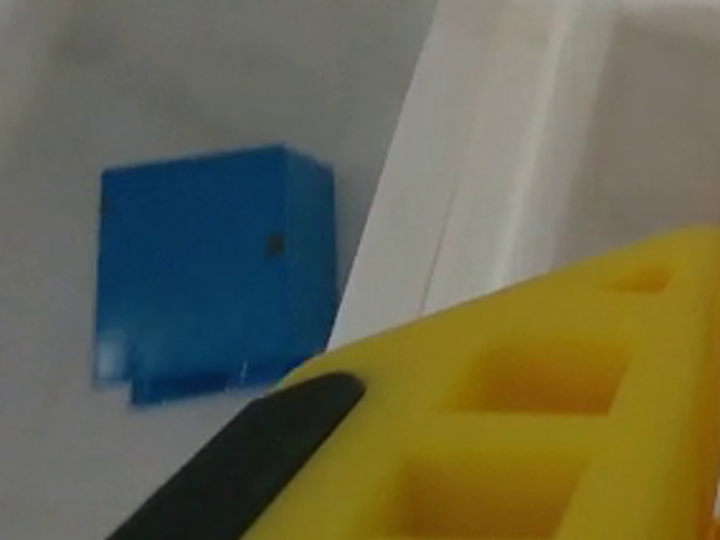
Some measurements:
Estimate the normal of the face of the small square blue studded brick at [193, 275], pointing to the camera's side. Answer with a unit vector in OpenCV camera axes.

[-0.27, -0.05, -0.96]

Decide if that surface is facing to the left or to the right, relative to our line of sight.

To the left

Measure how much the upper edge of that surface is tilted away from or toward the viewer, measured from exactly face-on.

Away from the viewer by 4°

